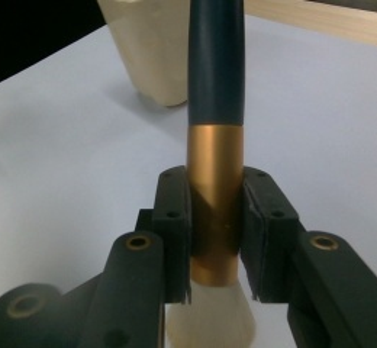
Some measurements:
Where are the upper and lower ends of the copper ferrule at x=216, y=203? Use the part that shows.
x=215, y=125 and x=216, y=285
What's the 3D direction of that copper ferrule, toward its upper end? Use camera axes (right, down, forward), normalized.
[-0.04, -0.92, -0.40]
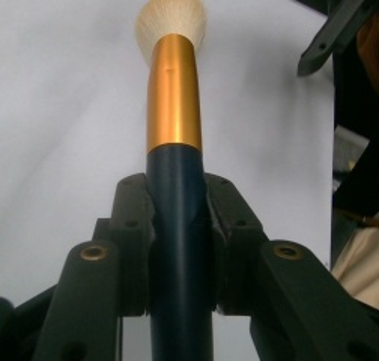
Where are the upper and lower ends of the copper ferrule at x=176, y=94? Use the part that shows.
x=172, y=34 and x=179, y=151
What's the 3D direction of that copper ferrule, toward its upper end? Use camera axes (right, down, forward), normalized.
[-0.06, -0.89, 0.46]
